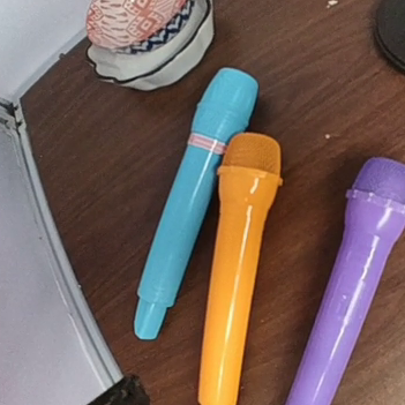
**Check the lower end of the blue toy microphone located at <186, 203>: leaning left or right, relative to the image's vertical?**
Left

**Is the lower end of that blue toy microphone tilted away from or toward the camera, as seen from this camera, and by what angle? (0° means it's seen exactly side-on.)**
5 degrees away

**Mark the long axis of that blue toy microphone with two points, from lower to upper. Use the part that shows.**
<142, 339> and <240, 70>

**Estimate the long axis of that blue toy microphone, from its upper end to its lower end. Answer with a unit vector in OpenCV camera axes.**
[-0.35, 0.94, 0.05]

